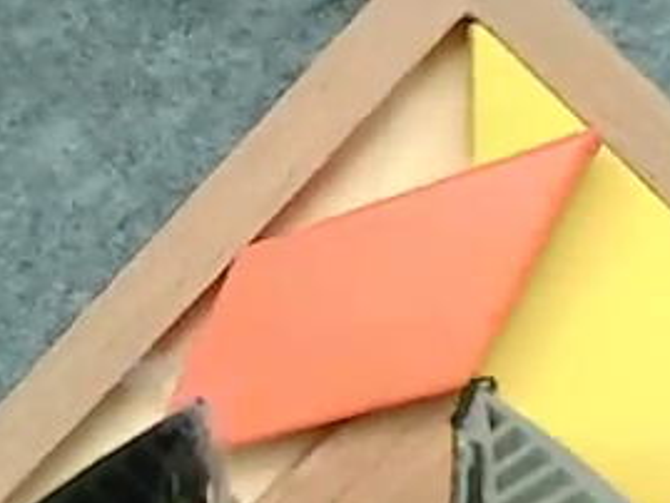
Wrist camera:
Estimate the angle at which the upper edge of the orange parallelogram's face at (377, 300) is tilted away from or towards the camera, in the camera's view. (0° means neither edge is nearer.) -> 6° towards
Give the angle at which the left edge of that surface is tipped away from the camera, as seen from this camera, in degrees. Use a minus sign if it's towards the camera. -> 18
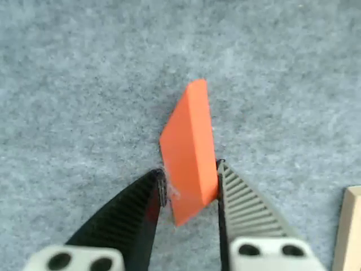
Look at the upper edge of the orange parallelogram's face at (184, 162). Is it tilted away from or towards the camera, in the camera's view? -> towards
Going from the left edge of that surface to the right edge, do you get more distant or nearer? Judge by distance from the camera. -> nearer
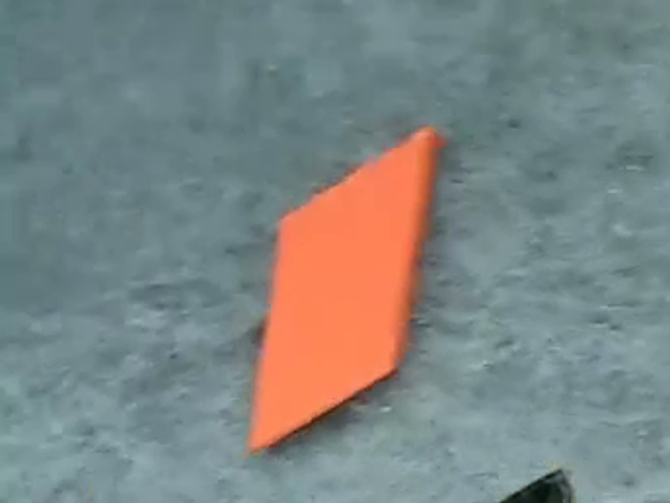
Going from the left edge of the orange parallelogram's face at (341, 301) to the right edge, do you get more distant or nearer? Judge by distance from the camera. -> nearer
